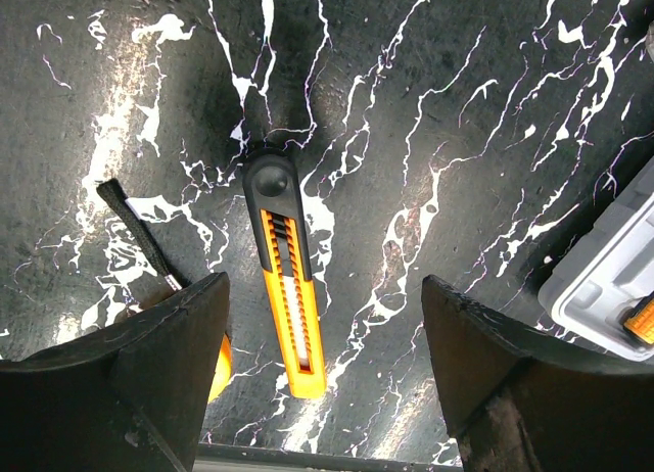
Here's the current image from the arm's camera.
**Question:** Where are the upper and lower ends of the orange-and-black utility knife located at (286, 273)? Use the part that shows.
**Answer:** (264, 153) and (310, 399)

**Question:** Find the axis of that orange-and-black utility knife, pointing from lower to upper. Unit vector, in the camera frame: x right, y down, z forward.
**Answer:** x=-0.10, y=-0.85, z=-0.51

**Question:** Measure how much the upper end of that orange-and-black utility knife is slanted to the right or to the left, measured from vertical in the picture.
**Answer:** 11° left

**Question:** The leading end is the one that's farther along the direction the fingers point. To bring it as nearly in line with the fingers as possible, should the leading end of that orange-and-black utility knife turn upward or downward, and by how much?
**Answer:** turn it 71° down

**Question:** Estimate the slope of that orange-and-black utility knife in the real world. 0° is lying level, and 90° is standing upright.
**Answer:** 3°

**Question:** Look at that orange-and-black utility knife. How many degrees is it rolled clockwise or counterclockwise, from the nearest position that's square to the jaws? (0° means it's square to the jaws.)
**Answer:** 7° CCW

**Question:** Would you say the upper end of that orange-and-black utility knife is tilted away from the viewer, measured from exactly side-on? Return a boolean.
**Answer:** false

